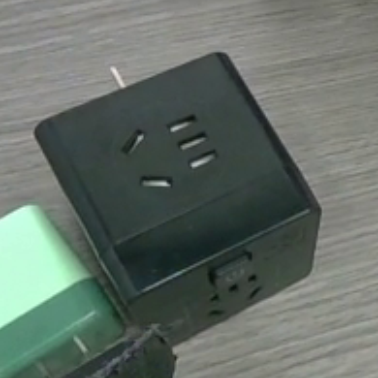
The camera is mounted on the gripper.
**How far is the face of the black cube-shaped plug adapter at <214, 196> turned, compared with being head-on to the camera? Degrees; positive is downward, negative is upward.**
-24

